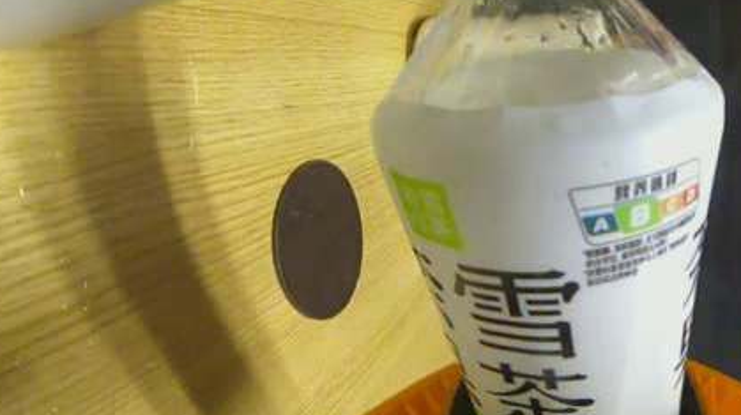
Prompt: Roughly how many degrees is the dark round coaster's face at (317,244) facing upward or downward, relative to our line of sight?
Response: 0 deg

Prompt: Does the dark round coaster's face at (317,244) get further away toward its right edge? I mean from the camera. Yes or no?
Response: Yes

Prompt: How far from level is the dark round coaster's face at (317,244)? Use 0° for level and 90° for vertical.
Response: 1 deg

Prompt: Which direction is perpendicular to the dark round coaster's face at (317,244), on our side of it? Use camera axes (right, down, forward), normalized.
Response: (0.87, -0.04, -0.49)

